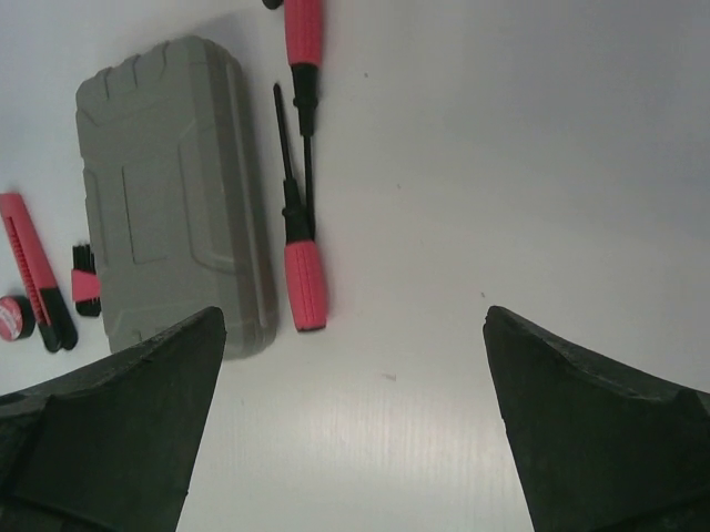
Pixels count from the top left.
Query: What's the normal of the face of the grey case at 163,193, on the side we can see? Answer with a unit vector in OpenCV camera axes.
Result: x=-0.38, y=0.04, z=-0.92
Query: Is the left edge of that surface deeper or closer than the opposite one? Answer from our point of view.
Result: deeper
